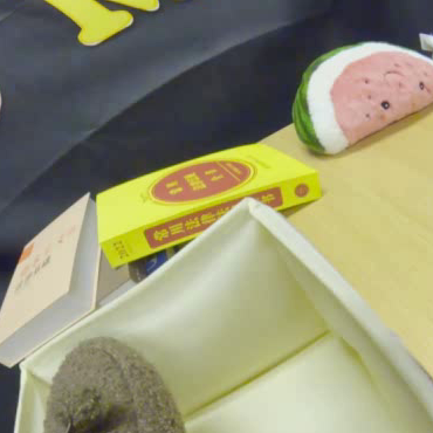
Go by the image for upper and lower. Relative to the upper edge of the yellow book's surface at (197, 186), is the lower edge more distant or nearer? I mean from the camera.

nearer

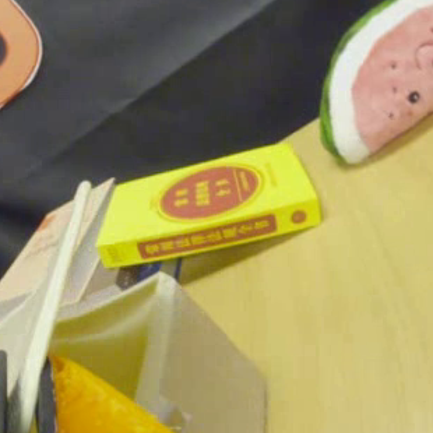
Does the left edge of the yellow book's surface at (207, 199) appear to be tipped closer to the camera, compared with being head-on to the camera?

no

